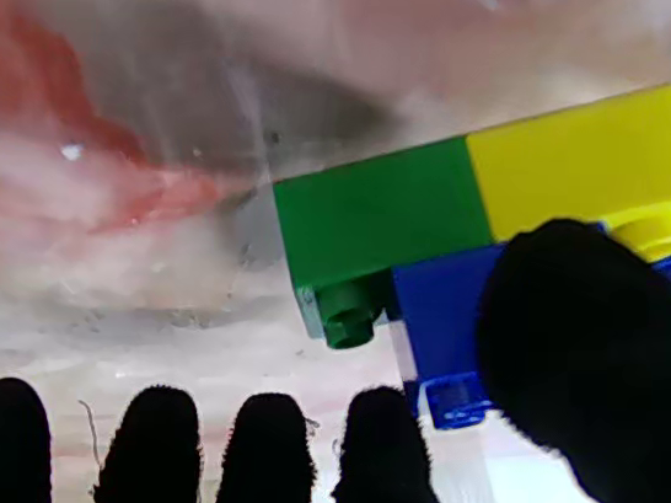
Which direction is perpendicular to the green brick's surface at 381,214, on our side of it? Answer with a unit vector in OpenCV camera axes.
(-0.06, -0.29, -0.96)
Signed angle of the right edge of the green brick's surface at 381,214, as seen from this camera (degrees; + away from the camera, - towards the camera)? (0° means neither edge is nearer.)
0
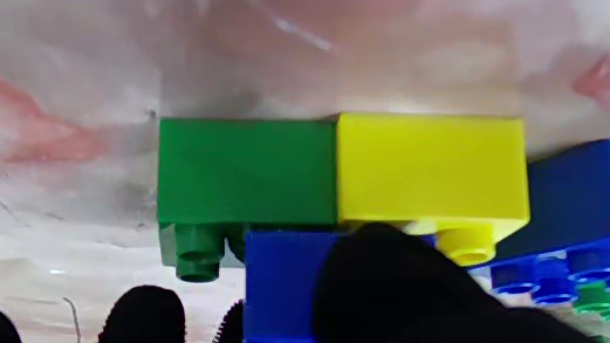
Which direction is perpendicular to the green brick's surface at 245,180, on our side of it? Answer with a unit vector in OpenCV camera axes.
(0.15, -0.28, -0.95)
